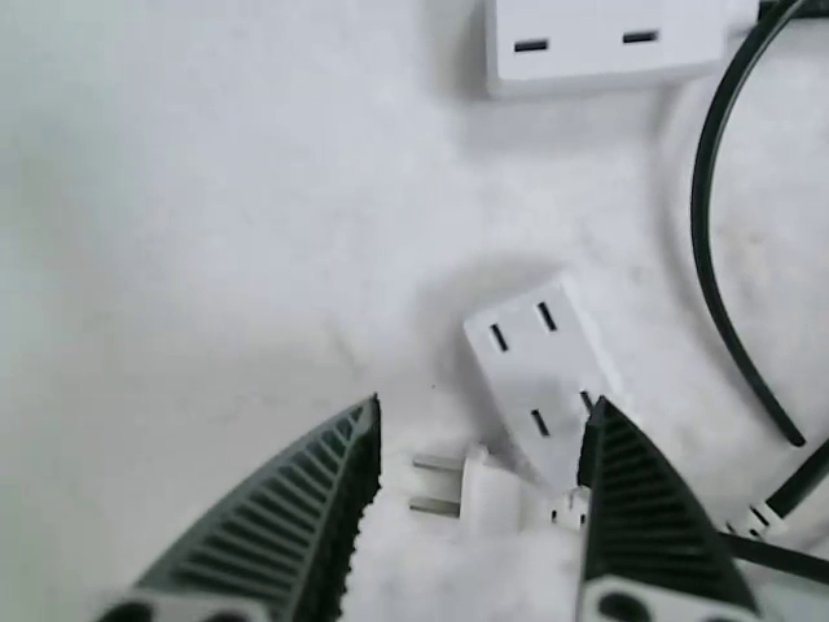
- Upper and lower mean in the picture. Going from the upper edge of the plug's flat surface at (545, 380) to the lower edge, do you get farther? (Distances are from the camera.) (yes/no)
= Yes
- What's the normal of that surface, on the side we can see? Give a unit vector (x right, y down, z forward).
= [-0.07, 0.31, -0.95]
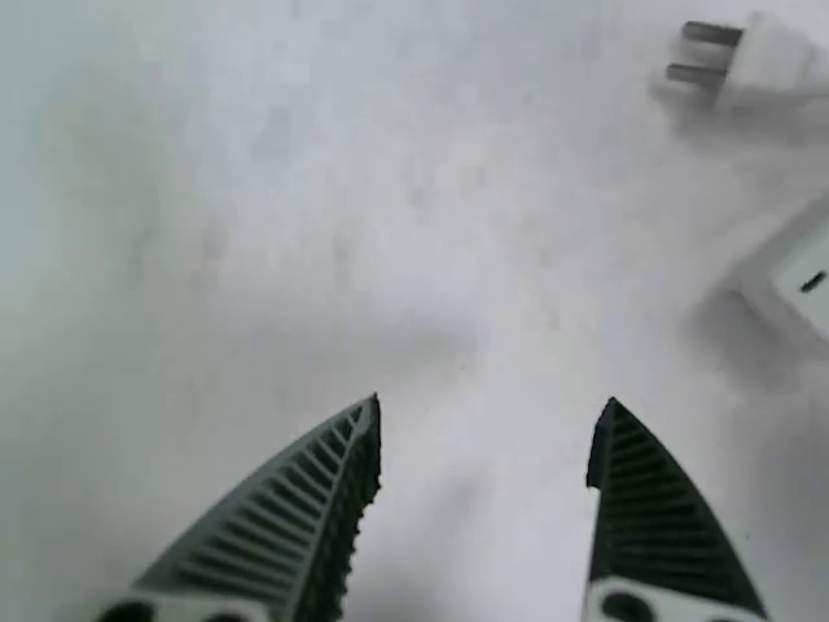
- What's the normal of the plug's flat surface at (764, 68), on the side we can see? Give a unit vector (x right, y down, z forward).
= [-0.08, 0.10, -0.99]
